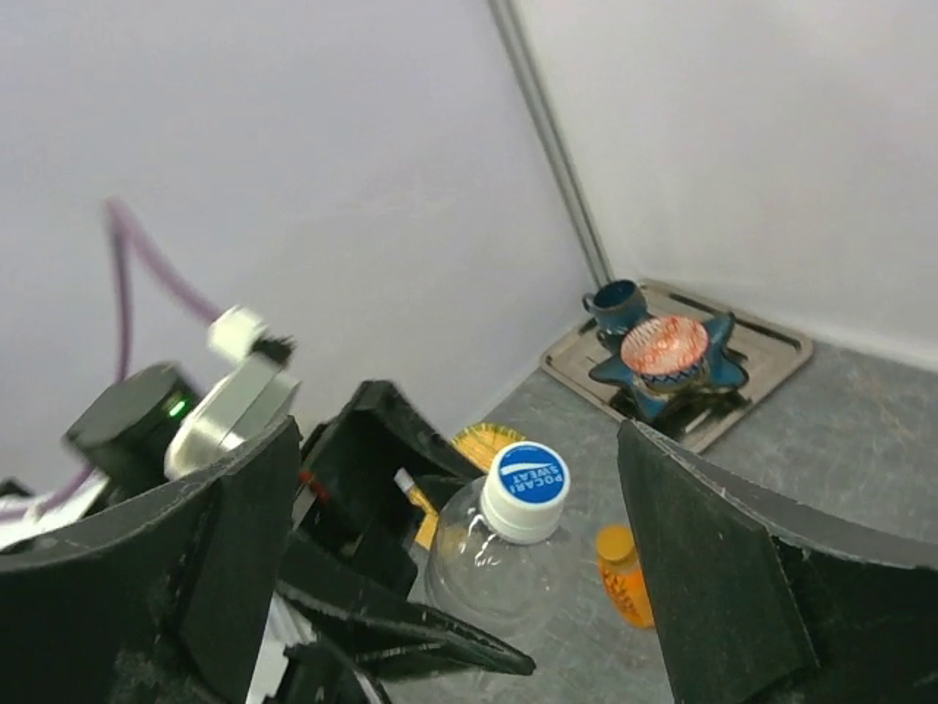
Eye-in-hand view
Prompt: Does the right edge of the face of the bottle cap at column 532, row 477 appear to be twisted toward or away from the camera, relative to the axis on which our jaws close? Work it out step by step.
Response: Normal (right, down, forward): [0.15, -0.65, -0.75]
Line between the fingertips: [1.00, -0.01, 0.01]
Result: away

